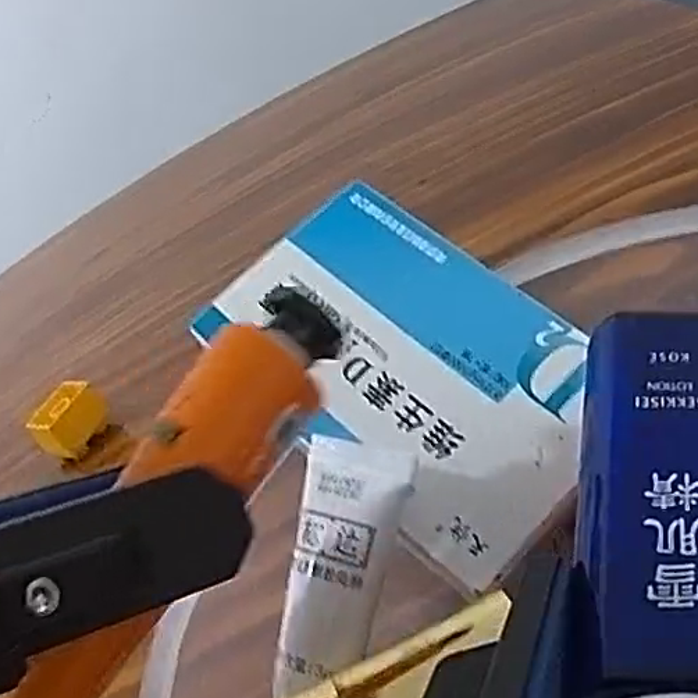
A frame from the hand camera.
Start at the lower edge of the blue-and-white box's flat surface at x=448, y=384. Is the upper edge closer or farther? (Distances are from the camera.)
farther
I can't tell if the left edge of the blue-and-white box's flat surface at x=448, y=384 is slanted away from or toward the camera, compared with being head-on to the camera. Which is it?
away
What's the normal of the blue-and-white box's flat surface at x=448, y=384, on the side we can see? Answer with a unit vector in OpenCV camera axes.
[-0.26, -0.57, -0.78]
